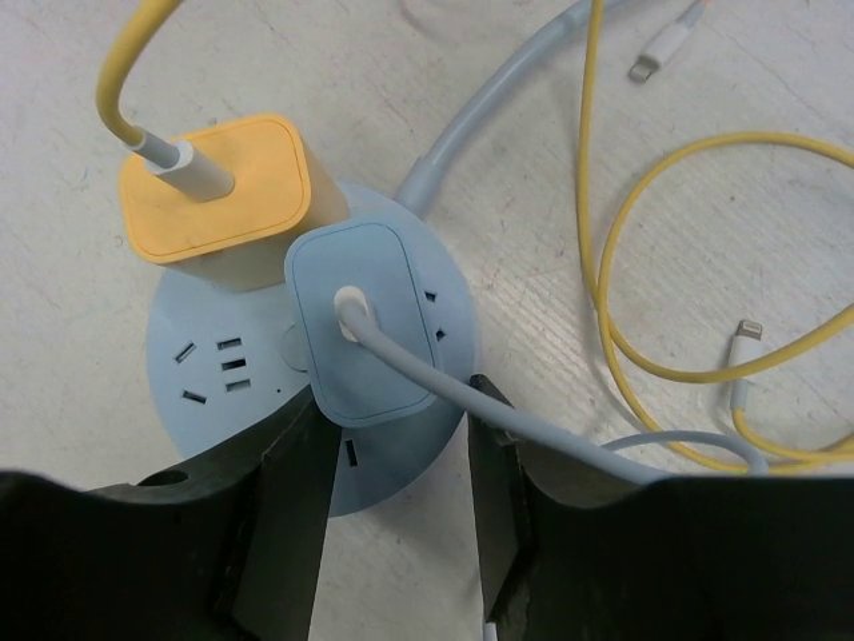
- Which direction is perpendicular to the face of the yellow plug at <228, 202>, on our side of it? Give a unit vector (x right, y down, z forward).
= (-0.08, -0.15, -0.98)
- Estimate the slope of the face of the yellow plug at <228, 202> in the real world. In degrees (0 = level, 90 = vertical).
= 6°.
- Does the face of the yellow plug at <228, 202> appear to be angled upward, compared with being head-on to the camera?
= Yes.
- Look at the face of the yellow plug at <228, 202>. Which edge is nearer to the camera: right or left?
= The right edge.
